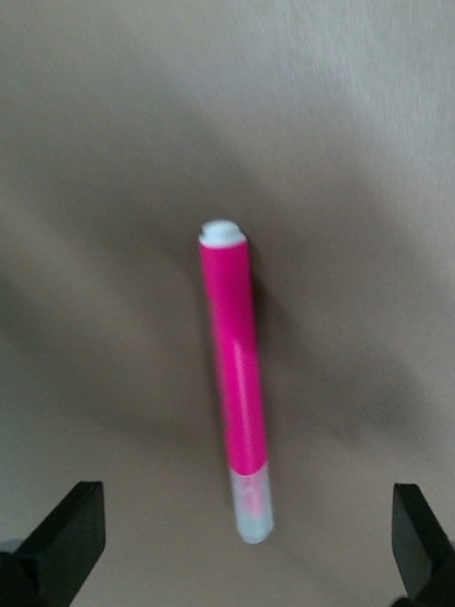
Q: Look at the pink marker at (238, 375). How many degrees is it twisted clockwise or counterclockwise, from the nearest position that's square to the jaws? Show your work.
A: Ends: lower (256, 543); upper (222, 220)
Axis, upper to lower (right, down, forward): [0.10, 0.93, 0.37]
Fingers: [0.11, -0.08, 0.99]
Result: 2° counterclockwise.
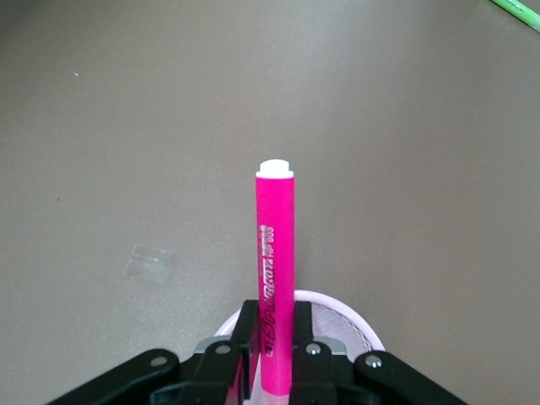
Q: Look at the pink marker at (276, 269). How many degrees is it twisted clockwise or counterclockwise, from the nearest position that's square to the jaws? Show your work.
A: Ends: lower (277, 395); upper (275, 159)
Axis, upper to lower (right, down, forward): [0.01, 0.98, 0.21]
Fingers: [0.08, -0.13, 0.99]
Result: 1° clockwise.
